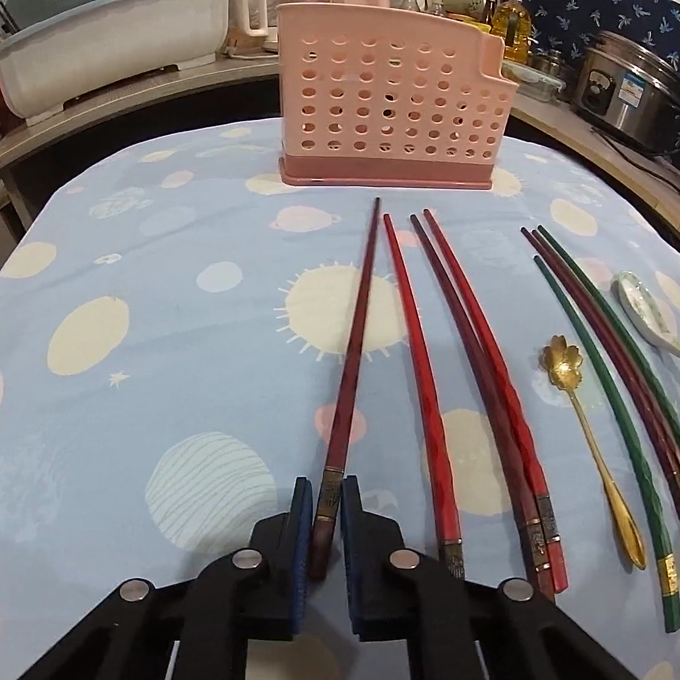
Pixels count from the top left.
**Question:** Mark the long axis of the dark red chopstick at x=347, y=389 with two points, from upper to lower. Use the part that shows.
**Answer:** x=378, y=198 and x=313, y=580

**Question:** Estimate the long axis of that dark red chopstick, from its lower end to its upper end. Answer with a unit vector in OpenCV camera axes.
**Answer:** (0.15, -0.74, 0.65)

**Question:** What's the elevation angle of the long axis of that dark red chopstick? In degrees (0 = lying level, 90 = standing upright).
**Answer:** 0°

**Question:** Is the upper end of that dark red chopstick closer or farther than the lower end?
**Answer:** Farther

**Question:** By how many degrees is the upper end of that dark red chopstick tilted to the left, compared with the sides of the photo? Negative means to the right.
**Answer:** -10

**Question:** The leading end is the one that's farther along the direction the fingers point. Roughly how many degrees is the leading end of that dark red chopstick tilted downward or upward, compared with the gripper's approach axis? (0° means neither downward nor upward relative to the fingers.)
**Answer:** Upward by 42°

